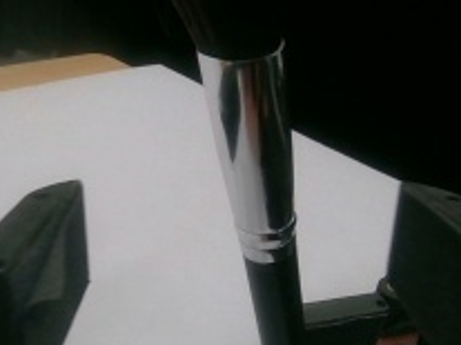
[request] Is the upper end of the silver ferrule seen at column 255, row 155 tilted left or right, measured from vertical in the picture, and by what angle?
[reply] 9 deg left
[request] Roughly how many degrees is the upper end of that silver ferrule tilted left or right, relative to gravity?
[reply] 22 deg left
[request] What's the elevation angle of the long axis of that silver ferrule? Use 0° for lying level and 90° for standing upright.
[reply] 64 deg
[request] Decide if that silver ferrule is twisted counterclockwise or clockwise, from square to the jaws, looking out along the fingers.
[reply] counterclockwise
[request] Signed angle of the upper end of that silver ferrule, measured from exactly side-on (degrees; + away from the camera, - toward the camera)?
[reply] -39
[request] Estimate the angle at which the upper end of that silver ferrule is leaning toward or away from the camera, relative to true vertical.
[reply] 15 deg toward the camera
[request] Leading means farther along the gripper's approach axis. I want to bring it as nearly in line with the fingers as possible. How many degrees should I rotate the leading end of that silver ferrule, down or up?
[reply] turn it 68 deg up
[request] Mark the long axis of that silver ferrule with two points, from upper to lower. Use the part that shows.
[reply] column 238, row 46 and column 272, row 261
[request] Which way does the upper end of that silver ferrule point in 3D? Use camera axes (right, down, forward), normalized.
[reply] x=-0.16, y=-0.77, z=-0.62
